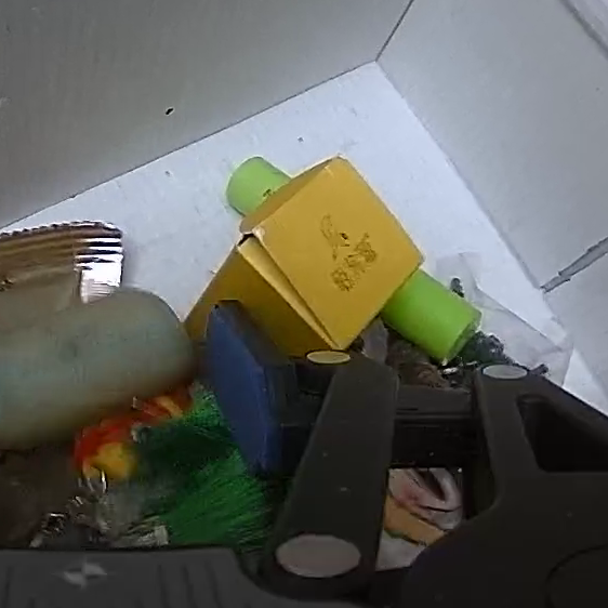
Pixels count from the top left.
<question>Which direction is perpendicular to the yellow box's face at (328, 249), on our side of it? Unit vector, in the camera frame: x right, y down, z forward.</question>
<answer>(0.49, -0.19, -0.85)</answer>
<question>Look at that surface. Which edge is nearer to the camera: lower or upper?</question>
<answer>lower</answer>
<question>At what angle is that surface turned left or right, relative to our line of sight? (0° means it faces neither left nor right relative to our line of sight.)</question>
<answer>right by 32 degrees</answer>
